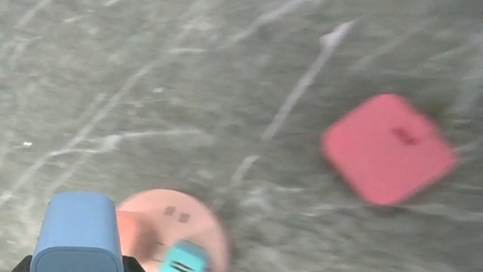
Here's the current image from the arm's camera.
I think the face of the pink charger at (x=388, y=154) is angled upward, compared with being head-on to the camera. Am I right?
Yep.

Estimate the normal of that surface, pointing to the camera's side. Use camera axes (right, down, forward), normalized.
x=-0.12, y=-0.22, z=-0.97

